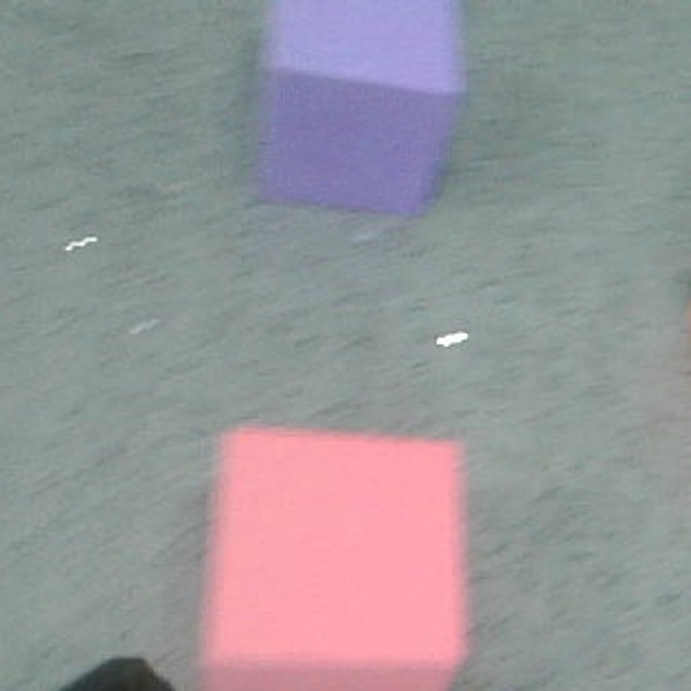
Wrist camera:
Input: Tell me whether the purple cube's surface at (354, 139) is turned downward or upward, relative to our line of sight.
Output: Down
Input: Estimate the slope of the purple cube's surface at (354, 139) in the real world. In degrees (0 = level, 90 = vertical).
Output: 88°
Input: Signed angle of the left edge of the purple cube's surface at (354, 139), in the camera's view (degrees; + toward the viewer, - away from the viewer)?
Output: 5
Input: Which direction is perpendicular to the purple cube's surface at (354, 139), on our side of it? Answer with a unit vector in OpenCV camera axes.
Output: [0.07, 0.80, -0.60]
